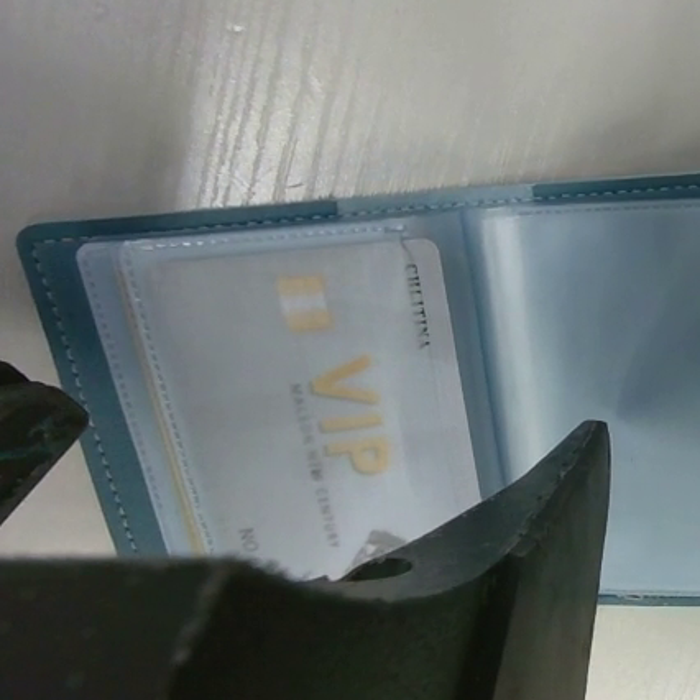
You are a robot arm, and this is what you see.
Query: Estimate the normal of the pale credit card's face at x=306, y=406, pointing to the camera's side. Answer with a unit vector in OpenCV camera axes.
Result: x=-0.20, y=0.25, z=-0.95
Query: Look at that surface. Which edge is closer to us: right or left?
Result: right
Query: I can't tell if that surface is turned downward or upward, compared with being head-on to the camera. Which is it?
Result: down
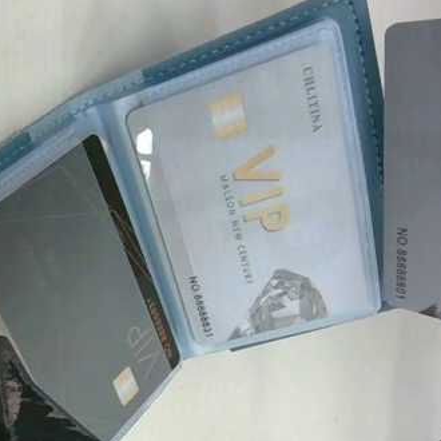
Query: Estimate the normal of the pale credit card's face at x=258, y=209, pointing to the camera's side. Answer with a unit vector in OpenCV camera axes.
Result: x=0.14, y=0.39, z=-0.91
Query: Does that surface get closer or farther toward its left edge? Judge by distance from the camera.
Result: closer
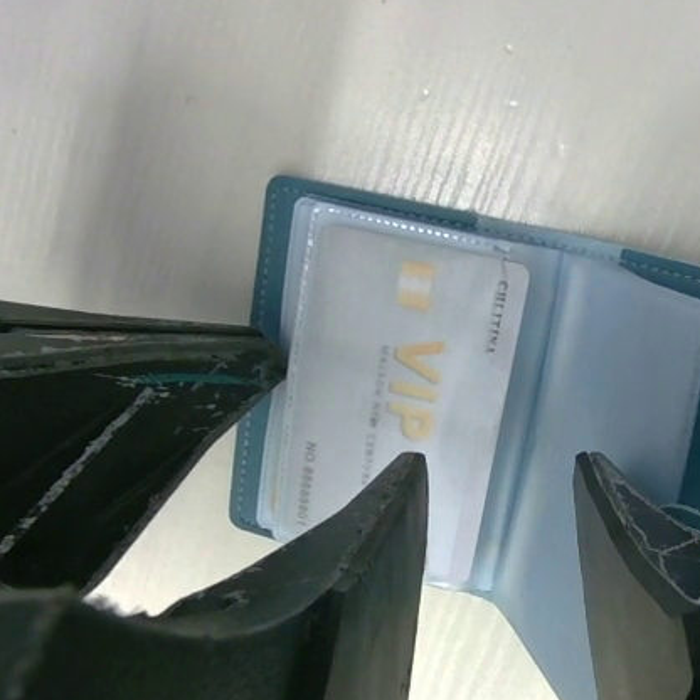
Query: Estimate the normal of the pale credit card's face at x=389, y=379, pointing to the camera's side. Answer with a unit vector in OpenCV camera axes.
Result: x=-0.41, y=0.16, z=-0.90
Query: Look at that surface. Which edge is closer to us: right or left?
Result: right
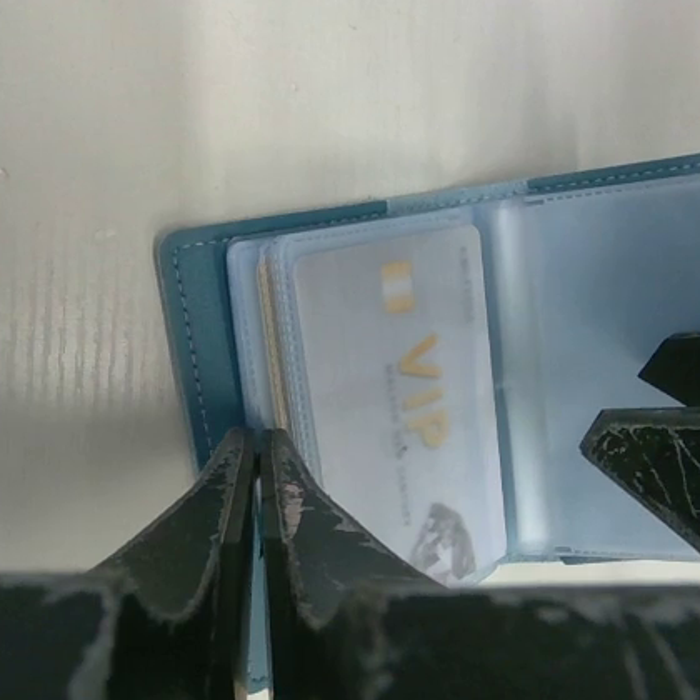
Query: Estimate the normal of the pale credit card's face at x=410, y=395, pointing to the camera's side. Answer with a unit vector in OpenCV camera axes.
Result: x=0.61, y=0.07, z=-0.79
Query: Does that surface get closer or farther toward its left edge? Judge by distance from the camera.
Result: closer
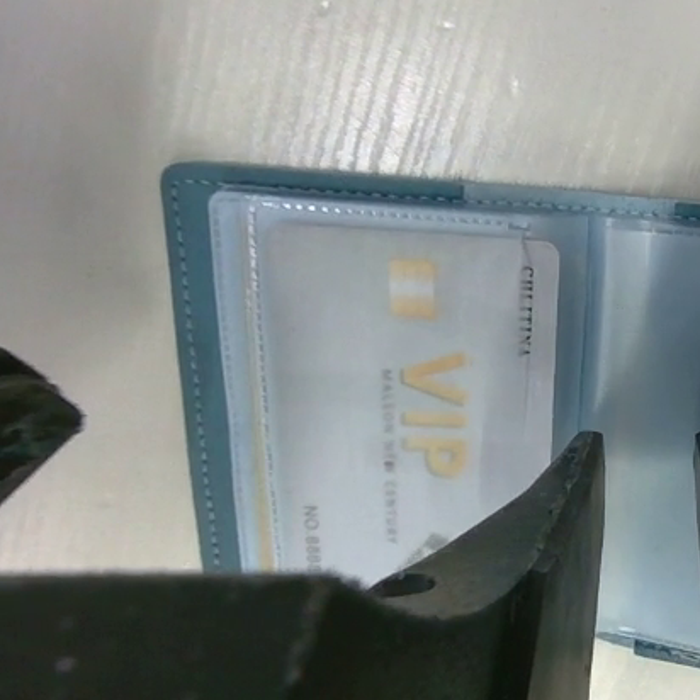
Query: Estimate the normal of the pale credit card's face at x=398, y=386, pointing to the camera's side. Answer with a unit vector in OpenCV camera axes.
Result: x=-0.42, y=0.22, z=-0.88
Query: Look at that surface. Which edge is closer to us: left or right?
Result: right
